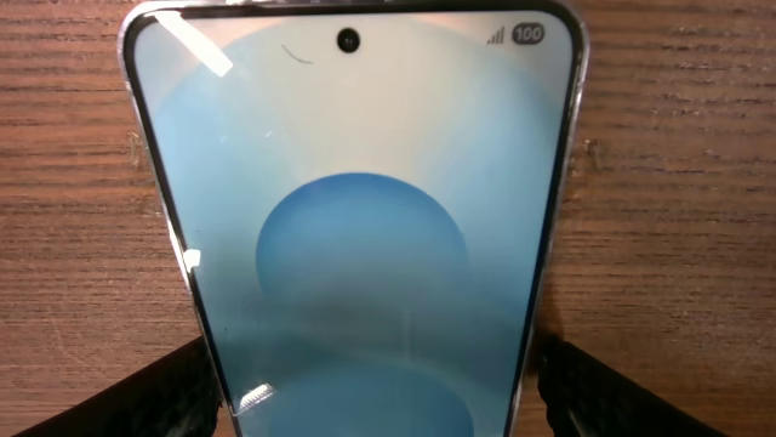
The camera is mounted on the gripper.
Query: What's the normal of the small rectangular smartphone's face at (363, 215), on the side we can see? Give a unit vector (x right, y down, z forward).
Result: x=0.00, y=0.43, z=-0.90
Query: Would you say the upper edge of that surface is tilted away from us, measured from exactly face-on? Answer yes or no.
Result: No
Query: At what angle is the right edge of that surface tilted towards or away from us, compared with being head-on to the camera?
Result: Towards by 4°
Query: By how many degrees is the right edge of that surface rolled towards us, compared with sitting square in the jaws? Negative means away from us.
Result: 0
